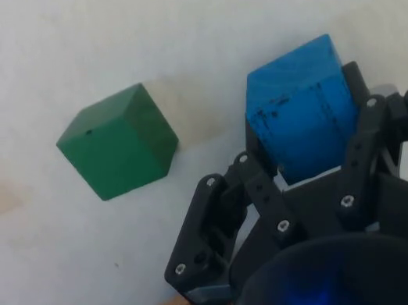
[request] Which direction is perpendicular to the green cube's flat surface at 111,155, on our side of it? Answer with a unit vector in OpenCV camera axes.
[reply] [-0.11, 0.51, -0.85]
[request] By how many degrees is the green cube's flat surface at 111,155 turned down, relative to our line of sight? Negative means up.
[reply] 32
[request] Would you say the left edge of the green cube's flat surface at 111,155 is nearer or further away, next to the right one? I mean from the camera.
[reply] Further away.
